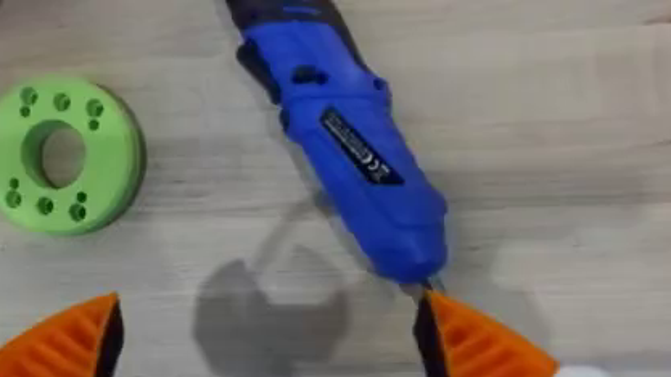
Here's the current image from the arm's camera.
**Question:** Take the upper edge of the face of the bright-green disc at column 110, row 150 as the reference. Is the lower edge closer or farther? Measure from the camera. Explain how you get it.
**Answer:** Normal (right, down, forward): [0.00, -0.09, -1.00]
Result: Closer.

